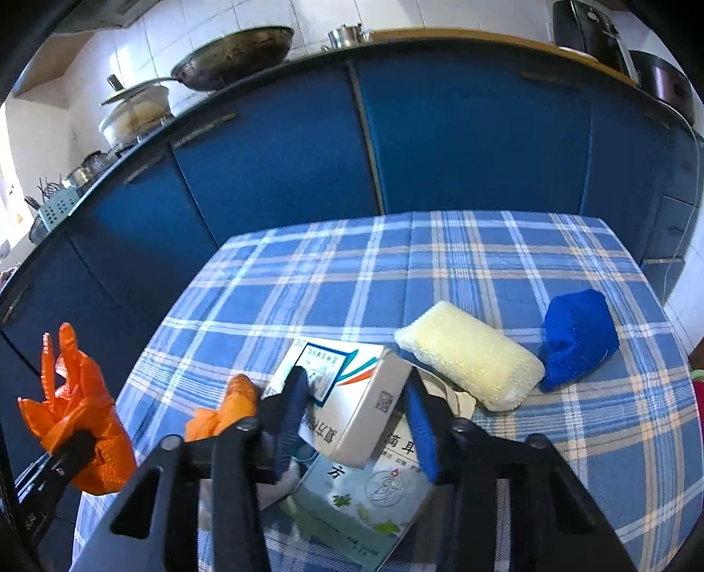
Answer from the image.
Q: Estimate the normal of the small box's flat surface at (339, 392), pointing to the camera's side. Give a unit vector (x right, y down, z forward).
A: (-0.64, -0.58, -0.50)
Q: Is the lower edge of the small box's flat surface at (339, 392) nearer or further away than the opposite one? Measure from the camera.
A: nearer
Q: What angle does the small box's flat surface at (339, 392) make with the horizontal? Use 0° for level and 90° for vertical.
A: 27°
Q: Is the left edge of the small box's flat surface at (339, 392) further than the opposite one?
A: yes
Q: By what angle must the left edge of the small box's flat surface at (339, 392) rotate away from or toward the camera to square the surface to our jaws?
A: turn it toward the camera by 40°
